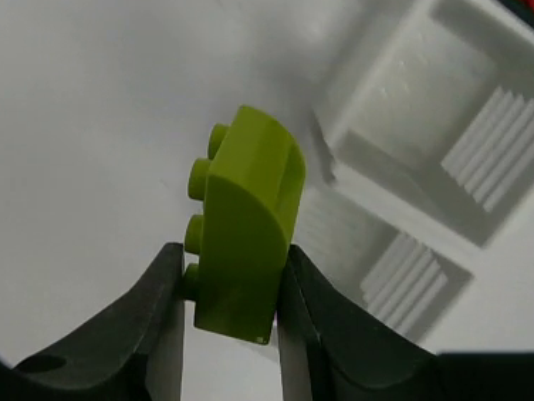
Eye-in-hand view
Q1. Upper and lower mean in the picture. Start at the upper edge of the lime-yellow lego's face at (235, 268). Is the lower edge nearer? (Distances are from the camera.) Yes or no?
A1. no

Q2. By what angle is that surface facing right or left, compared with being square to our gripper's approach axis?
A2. left by 8°

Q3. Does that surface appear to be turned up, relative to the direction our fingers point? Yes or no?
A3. yes

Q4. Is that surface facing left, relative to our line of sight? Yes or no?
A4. yes

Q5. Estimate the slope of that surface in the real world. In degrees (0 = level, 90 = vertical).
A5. 15°

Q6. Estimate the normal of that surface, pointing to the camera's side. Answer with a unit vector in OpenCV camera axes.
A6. x=-0.09, y=0.56, z=-0.82

